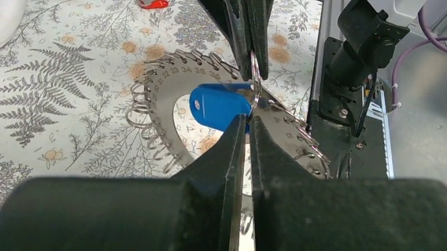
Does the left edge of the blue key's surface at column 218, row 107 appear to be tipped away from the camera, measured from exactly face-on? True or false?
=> True
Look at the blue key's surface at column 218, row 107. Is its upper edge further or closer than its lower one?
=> Closer
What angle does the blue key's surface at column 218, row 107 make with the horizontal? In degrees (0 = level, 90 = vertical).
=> 79°
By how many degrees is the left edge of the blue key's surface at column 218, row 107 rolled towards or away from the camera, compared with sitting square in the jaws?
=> 40° away
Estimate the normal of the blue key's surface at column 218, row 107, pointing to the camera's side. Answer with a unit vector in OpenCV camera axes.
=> x=-0.71, y=0.33, z=-0.63
